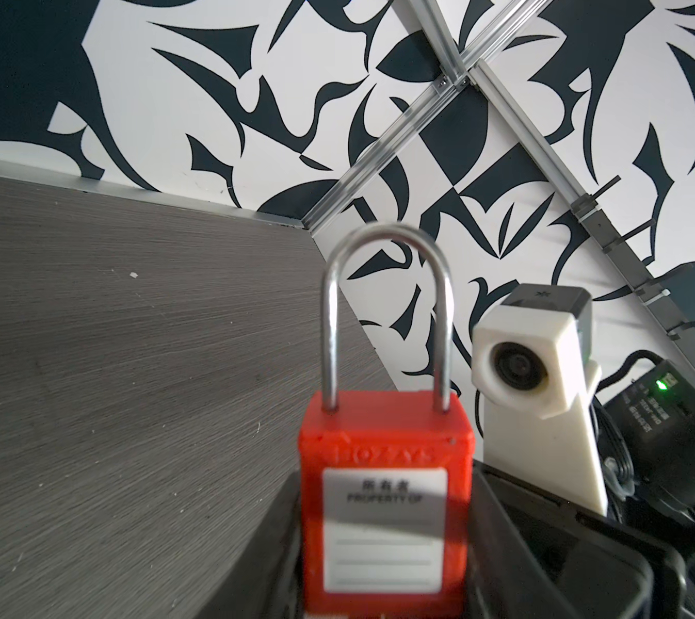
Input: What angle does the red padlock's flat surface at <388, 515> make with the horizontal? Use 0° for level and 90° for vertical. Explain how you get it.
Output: Normal (right, down, forward): x=-0.08, y=0.17, z=-0.98
Up: x=0.69, y=-0.54, z=-0.47
Result: 72 degrees
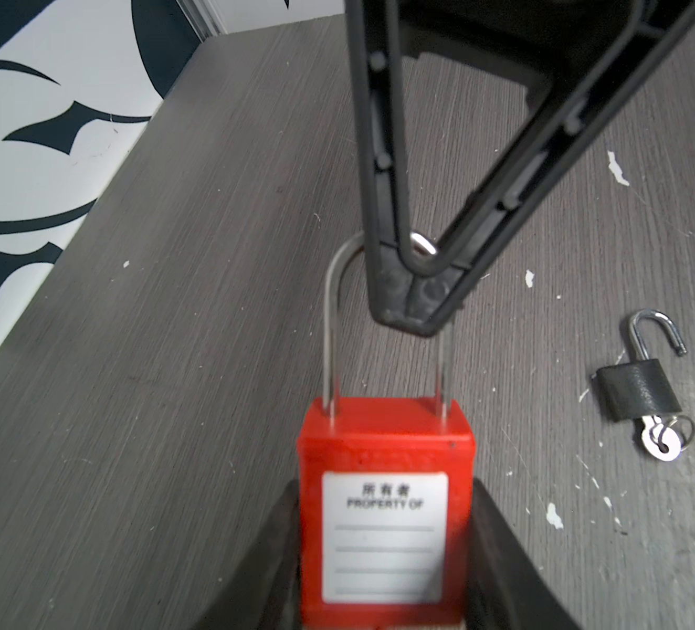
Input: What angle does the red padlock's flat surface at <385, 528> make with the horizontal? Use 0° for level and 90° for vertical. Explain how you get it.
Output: Normal (right, down, forward): x=-0.08, y=0.04, z=-1.00
Up: x=-0.32, y=-0.43, z=-0.84
Result: 32 degrees
